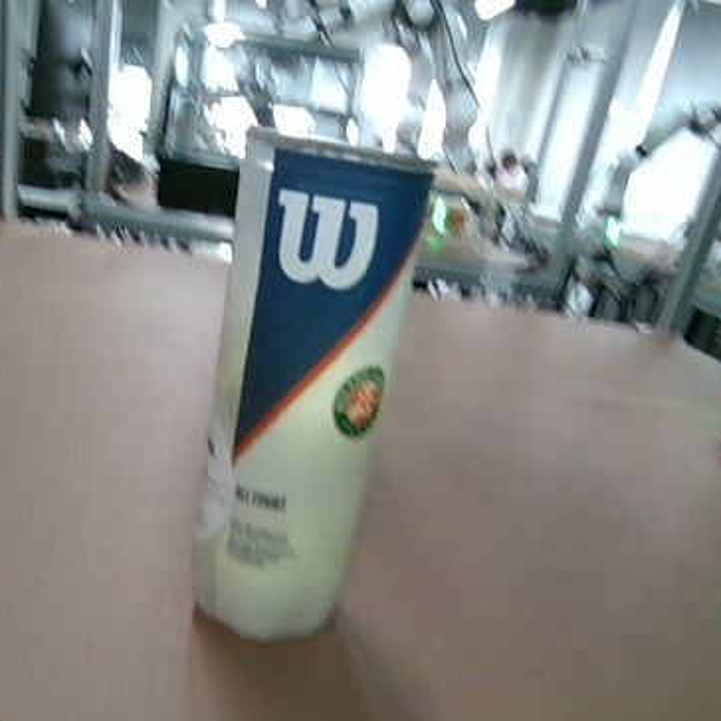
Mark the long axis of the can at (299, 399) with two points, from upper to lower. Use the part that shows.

(342, 143) and (259, 639)

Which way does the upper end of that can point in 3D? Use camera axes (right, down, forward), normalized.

(0.18, -0.95, -0.26)

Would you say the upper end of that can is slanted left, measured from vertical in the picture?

No.

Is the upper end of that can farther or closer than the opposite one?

Closer.

